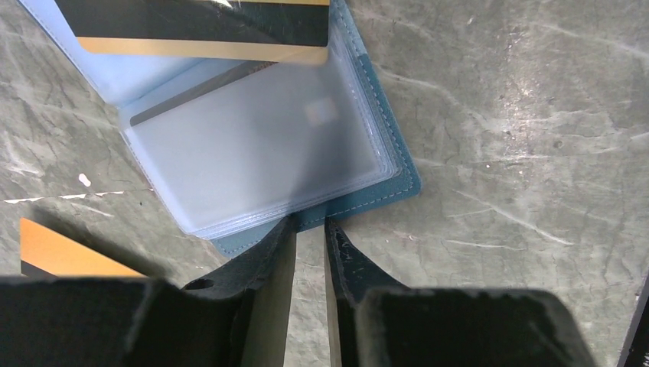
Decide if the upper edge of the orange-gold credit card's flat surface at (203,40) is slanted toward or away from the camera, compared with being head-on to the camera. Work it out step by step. Normal (right, down, forward): (-0.10, 0.64, -0.76)
Result: toward the camera
